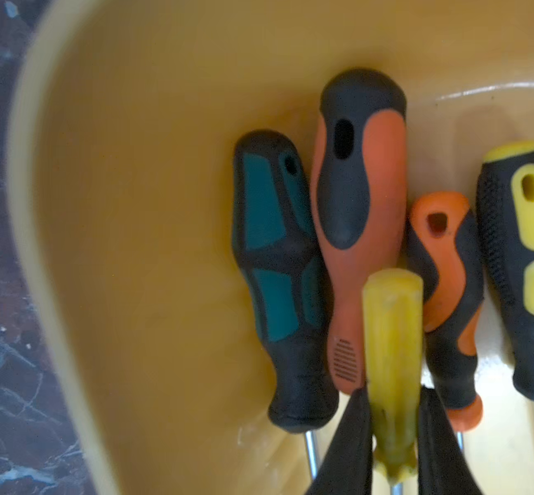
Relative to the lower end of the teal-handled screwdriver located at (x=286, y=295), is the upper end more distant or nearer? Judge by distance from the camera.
Nearer

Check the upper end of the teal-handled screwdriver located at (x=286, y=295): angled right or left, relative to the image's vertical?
Left

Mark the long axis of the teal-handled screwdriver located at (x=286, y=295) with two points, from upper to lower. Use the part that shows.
(x=259, y=130) and (x=316, y=476)

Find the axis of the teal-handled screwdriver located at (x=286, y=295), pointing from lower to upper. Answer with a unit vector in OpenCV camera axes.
[-0.16, -0.97, -0.19]

